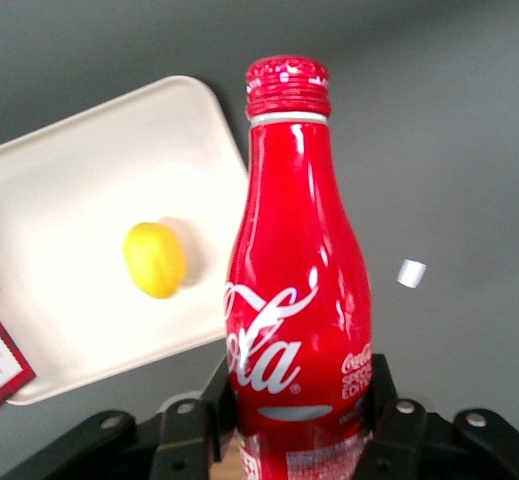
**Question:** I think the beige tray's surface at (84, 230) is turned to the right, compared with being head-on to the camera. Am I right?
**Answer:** No

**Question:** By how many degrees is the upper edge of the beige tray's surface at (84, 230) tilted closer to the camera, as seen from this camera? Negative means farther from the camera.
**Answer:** 16

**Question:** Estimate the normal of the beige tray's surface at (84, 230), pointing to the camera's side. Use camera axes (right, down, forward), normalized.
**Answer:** x=-0.13, y=0.26, z=-0.96

